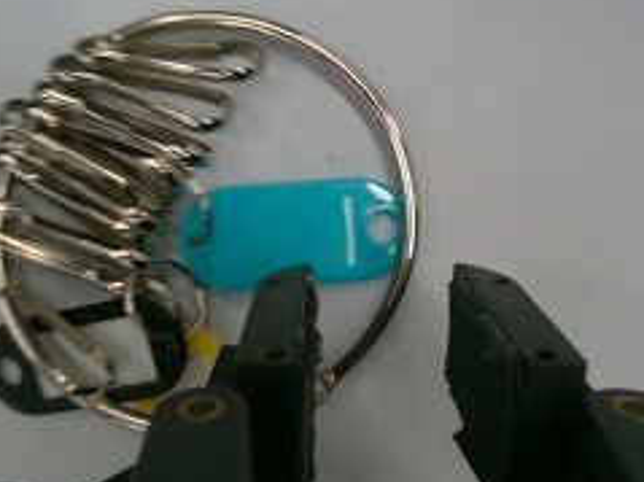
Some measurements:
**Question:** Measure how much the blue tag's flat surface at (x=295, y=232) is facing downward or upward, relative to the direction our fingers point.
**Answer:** upward by 12°

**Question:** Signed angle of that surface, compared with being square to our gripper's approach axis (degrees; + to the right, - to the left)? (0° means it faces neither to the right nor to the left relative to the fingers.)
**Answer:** 5

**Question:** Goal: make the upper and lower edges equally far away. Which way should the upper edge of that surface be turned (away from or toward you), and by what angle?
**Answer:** turn it away from me by 2°

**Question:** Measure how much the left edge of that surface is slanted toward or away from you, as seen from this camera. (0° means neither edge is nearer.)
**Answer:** toward me by 2°

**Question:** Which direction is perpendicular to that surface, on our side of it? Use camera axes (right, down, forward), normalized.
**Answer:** x=0.07, y=0.04, z=-1.00

